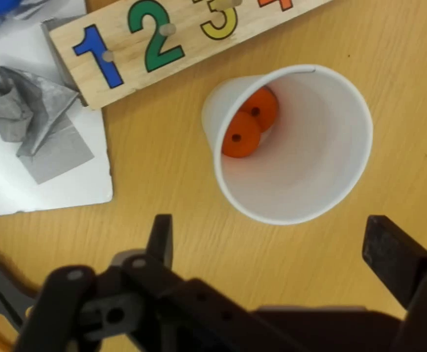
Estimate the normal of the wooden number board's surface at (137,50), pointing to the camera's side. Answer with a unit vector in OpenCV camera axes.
[0.28, 0.32, -0.90]
